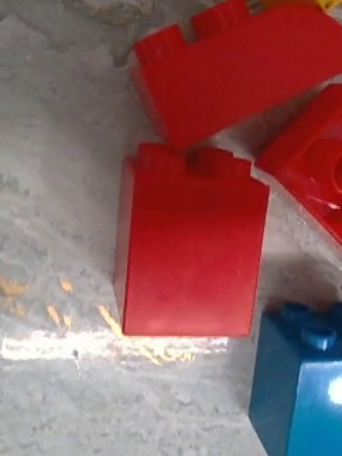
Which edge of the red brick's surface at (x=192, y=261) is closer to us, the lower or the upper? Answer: upper
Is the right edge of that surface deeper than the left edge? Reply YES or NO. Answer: YES
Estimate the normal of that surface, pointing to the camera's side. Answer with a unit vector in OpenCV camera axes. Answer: x=0.14, y=0.25, z=-0.96
